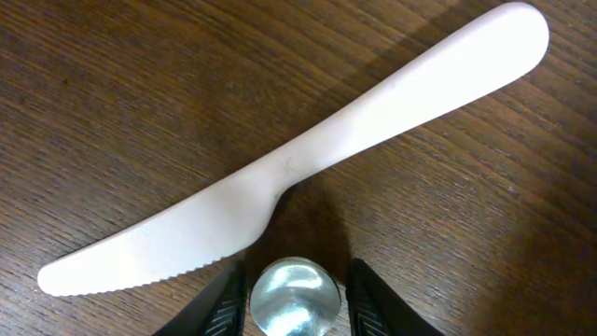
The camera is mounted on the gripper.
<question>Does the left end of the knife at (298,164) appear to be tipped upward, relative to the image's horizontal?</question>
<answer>no</answer>
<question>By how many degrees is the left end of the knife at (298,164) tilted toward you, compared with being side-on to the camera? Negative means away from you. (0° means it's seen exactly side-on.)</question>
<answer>-4</answer>
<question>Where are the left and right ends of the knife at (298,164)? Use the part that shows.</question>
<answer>(55,312) and (542,14)</answer>
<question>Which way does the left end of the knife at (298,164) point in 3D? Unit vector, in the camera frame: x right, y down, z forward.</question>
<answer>x=-0.85, y=0.52, z=0.04</answer>
